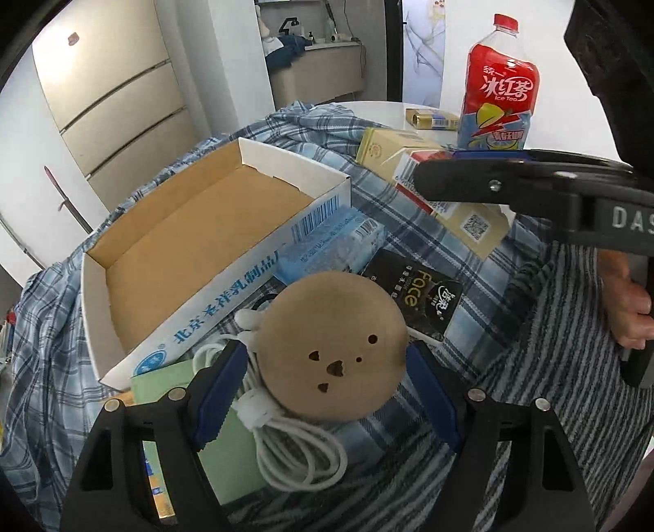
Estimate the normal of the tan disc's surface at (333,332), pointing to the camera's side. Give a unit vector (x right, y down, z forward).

x=-0.02, y=-0.20, z=-0.98

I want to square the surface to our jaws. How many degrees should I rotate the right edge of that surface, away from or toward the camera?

Turn it away from the camera by 2°

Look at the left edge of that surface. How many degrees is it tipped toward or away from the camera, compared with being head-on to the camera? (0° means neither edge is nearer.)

0°

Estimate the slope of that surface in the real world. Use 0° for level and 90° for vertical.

26°

